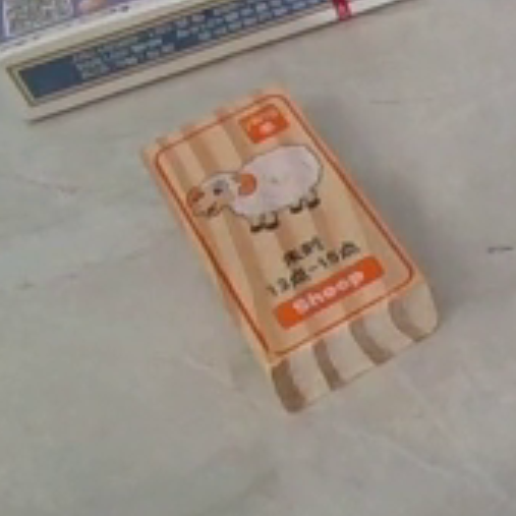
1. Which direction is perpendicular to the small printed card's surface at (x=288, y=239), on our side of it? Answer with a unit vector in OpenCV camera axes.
x=-0.36, y=-0.59, z=-0.72
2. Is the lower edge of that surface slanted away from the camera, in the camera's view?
Nope.
